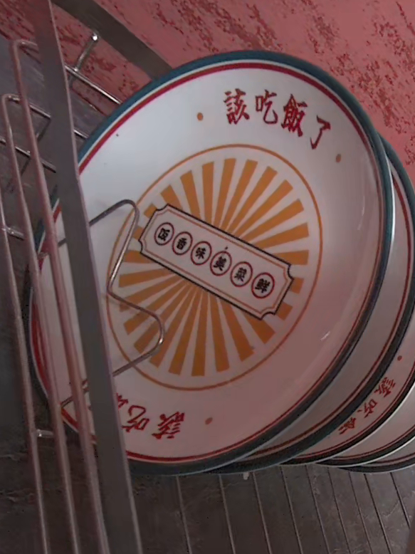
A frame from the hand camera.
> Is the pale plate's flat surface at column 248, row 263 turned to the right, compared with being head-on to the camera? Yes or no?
No
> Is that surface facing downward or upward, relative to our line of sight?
Up
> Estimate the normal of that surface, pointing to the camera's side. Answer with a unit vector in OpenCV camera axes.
[-0.58, -0.41, -0.71]
